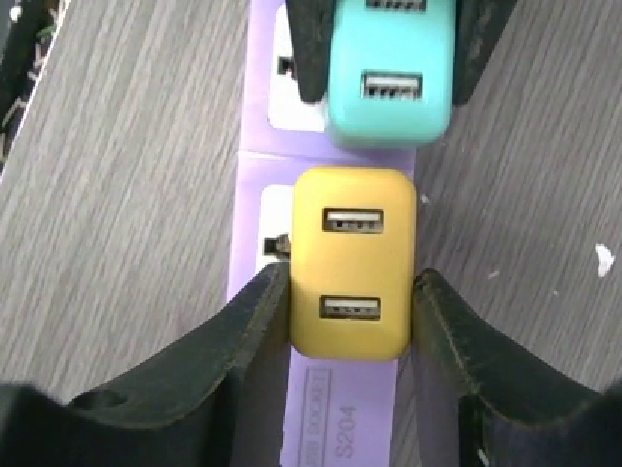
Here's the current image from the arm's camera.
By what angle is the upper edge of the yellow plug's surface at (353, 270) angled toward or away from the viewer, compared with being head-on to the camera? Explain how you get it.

Normal (right, down, forward): (-0.10, 0.05, -0.99)
Result: toward by 6 degrees

